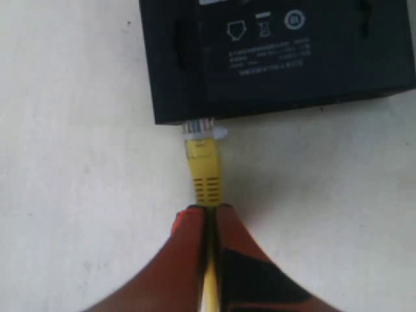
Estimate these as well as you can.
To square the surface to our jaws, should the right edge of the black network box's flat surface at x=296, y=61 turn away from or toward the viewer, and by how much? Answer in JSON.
{"turn": "away", "degrees": 10}

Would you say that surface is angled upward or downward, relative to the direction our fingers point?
up

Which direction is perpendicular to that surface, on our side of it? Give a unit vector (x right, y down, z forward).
[-0.18, 0.09, -0.98]

